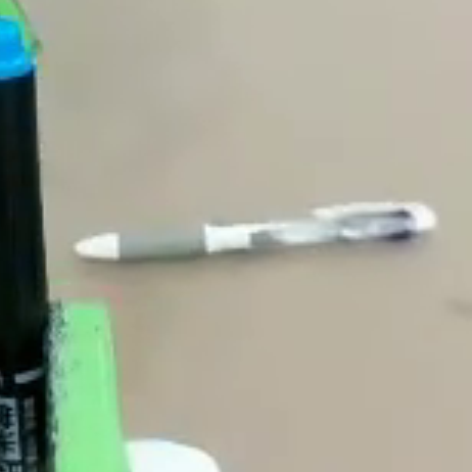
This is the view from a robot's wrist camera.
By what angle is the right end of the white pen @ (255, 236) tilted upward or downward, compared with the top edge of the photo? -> Up by 6°
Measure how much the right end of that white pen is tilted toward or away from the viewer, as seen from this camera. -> Away by 12°
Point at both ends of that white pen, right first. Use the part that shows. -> (436, 215) and (75, 255)
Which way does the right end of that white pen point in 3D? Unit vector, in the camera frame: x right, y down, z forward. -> (0.98, -0.10, 0.18)
